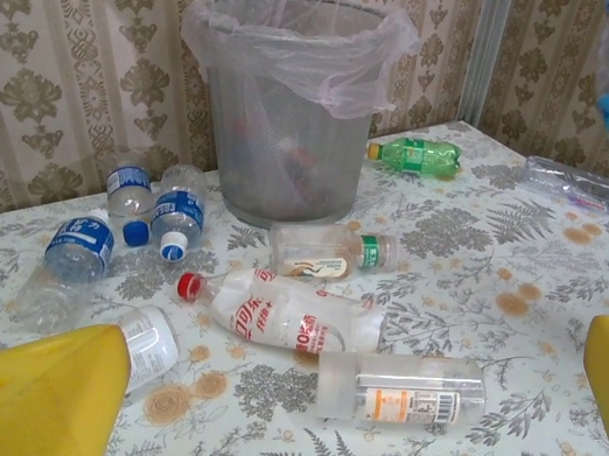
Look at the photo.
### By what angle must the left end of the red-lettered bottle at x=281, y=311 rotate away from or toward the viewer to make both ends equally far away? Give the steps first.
Ends: left x=178, y=284; right x=381, y=338
Axis, right to left (right, down, forward): x=-0.93, y=-0.20, z=0.30
Result: turn it toward the viewer by 19 degrees

